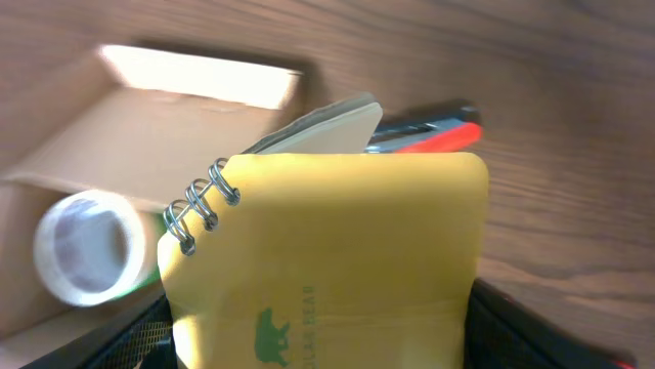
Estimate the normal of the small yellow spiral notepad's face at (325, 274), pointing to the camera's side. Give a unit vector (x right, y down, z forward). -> x=0.07, y=0.22, z=-0.97
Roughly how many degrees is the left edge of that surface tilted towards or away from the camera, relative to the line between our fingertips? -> towards by 4 degrees
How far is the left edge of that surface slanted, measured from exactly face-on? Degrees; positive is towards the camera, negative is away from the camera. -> 4
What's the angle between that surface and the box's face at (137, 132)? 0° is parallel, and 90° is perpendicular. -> 54 degrees
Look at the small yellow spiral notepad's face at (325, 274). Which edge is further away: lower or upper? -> lower
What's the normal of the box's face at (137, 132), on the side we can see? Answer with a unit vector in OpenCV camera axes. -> x=0.04, y=-0.67, z=-0.75
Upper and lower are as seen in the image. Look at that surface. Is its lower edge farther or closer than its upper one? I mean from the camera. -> closer
